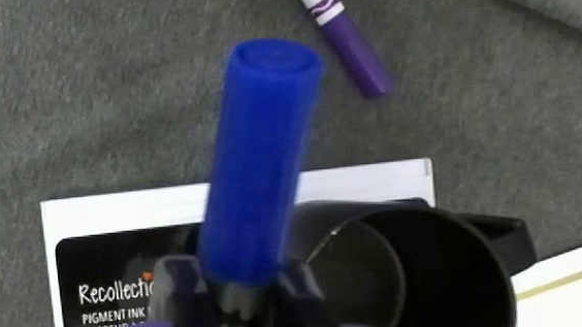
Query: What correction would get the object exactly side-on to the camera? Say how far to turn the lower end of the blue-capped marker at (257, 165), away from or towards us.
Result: turn it towards us by 26°
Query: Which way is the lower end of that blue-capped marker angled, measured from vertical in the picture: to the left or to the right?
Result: to the left
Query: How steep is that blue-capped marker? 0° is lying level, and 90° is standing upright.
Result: 28°
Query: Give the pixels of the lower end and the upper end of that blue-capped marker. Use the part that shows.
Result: (237, 286) and (277, 39)
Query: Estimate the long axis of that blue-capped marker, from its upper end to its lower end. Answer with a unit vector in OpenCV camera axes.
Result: [-0.15, 0.89, 0.43]
